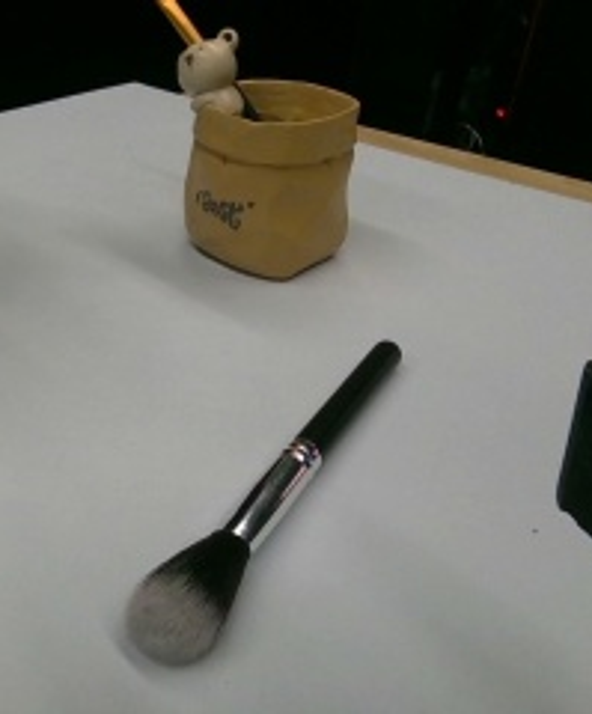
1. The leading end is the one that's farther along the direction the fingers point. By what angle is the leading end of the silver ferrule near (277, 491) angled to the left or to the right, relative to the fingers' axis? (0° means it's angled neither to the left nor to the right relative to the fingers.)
Right by 35 degrees.
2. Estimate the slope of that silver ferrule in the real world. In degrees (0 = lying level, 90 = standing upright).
1 degree.
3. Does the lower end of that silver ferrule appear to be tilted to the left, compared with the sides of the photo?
Yes.
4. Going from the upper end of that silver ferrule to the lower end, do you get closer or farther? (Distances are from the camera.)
Closer.
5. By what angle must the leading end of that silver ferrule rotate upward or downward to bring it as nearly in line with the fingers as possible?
Turn it down by 17 degrees.
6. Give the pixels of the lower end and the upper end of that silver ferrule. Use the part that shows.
(240, 540) and (313, 444)
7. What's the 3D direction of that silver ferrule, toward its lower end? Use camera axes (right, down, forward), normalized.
x=-0.44, y=0.48, z=-0.76
